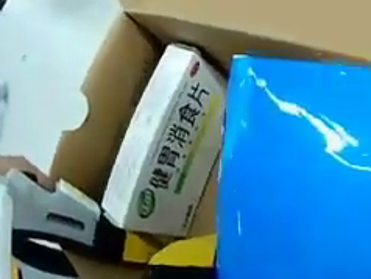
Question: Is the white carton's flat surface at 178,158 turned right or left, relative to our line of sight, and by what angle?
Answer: Right by 43°

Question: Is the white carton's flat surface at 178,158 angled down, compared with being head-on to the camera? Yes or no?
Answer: Yes

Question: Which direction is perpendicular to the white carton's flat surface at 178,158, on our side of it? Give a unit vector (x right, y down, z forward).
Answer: [0.65, 0.31, -0.69]

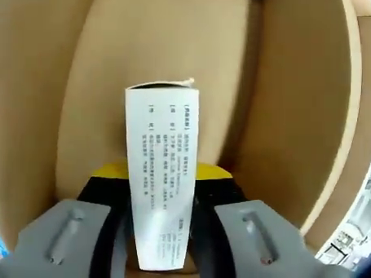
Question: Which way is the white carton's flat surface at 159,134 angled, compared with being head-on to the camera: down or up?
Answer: Down

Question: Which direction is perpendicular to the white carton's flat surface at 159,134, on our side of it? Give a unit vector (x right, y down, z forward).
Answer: [0.14, 0.18, -0.97]

